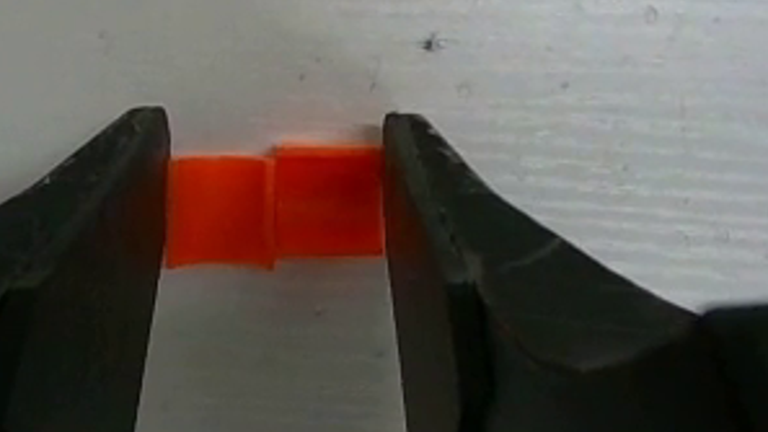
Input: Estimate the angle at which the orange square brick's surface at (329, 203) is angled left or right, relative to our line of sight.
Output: right by 2 degrees
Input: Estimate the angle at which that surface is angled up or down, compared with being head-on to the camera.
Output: down by 6 degrees
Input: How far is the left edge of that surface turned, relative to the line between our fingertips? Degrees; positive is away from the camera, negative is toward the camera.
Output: -2
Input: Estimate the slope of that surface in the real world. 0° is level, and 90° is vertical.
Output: 1 degree
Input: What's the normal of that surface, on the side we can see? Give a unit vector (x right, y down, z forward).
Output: x=0.09, y=0.11, z=-0.99
